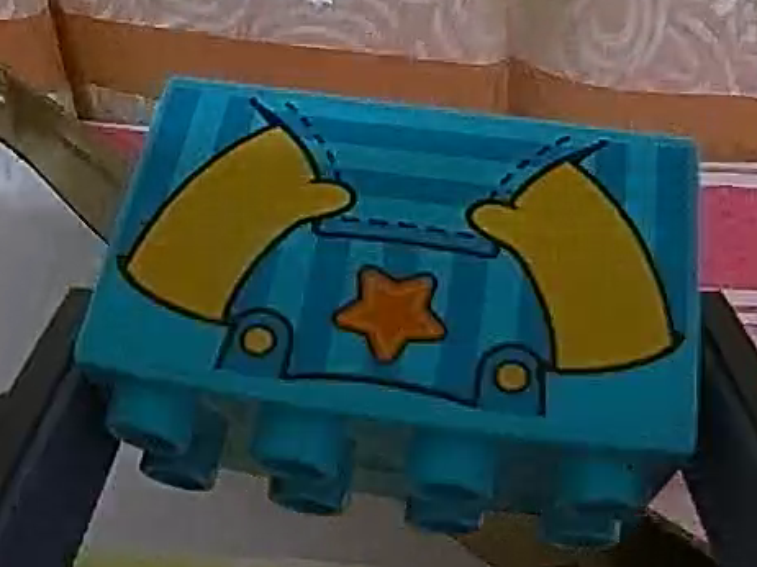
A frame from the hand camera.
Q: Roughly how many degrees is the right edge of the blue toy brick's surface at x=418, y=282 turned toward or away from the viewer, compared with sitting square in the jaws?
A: 2 degrees toward.
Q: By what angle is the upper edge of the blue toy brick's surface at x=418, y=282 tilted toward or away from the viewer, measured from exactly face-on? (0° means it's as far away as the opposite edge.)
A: 27 degrees away.
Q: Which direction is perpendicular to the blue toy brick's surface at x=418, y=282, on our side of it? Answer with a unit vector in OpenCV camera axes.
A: x=-0.03, y=-0.45, z=-0.89
